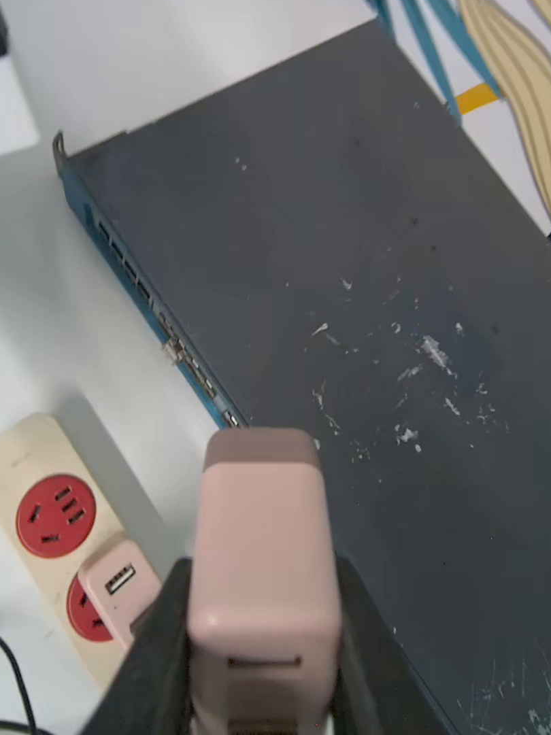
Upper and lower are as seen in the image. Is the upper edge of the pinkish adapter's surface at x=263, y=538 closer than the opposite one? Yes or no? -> no
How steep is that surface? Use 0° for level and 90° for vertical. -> 48°
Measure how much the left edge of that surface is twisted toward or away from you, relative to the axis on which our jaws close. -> 0°
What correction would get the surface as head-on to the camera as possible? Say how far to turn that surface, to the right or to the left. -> turn it 1° left
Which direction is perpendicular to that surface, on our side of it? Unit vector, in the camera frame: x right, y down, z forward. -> (0.02, -0.85, -0.53)
